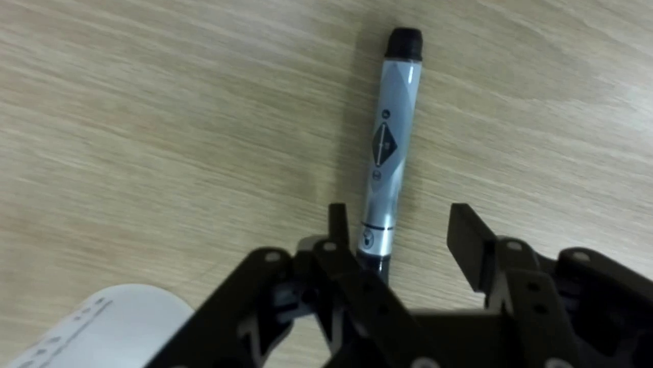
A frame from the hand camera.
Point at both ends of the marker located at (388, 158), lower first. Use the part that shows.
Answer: (369, 279) and (408, 28)
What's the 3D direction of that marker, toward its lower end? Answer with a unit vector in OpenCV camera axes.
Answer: [-0.10, 0.95, 0.30]
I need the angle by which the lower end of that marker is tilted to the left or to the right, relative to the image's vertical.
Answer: to the left by 9°
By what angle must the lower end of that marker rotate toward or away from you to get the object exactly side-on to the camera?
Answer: turn it toward me by 14°
